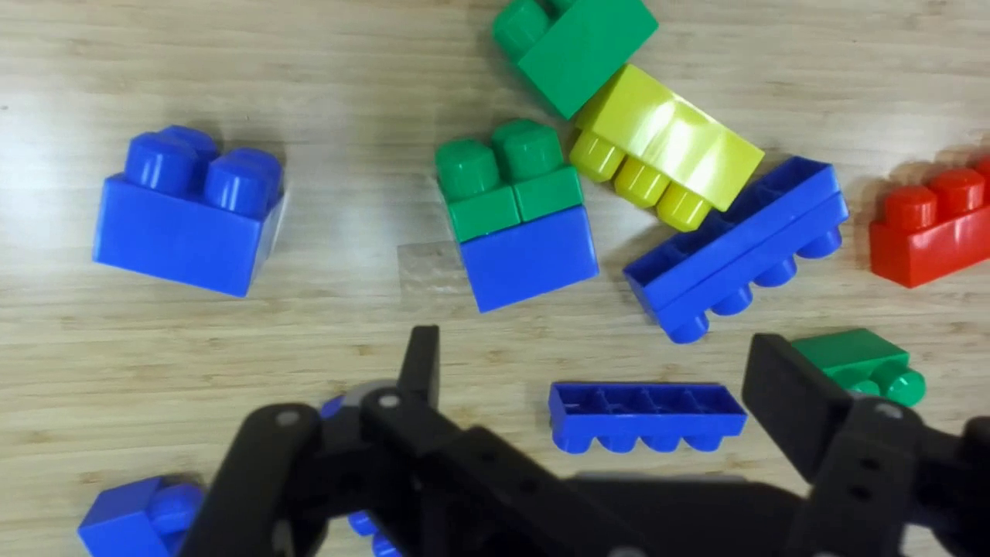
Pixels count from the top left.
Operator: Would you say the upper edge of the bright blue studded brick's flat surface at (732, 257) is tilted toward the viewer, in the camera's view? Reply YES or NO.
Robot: YES
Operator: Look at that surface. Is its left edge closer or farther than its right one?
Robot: closer
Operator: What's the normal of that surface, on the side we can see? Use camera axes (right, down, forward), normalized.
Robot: [0.12, 0.32, -0.94]
